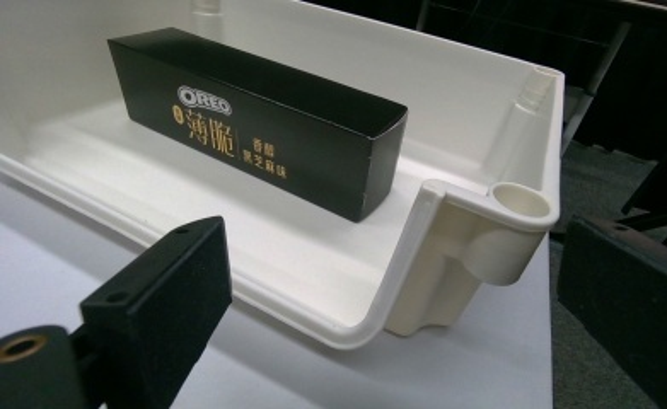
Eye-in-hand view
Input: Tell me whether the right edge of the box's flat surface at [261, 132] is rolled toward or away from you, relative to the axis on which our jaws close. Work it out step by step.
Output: Normal (right, down, forward): [-0.51, 0.51, -0.69]
Line between the fingertips: [1.00, 0.01, -0.07]
Result: Toward
